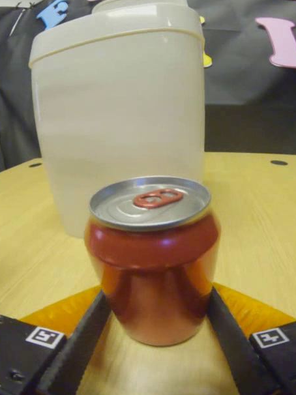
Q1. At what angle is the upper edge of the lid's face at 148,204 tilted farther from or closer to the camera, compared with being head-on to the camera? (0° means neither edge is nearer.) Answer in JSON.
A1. {"direction": "farther", "degrees": 60}

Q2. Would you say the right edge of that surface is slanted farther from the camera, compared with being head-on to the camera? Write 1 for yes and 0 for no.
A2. 0

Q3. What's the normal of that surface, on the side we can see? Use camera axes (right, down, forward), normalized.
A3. [-0.10, -0.88, -0.46]

